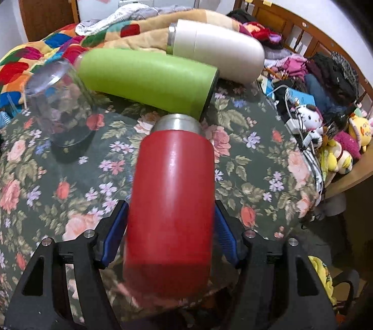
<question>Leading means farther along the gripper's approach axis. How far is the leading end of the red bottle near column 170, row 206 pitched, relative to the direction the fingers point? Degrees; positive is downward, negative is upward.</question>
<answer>-56</answer>
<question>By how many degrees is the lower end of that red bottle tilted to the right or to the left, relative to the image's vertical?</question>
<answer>to the left by 7°</answer>
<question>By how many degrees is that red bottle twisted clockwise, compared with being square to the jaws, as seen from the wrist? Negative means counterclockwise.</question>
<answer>8</answer>
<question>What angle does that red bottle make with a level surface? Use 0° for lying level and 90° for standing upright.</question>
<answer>4°</answer>
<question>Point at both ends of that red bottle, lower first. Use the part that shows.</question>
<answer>column 159, row 297 and column 181, row 114</answer>
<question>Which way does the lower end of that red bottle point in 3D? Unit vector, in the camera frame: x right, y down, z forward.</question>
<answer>x=-0.08, y=0.94, z=-0.32</answer>
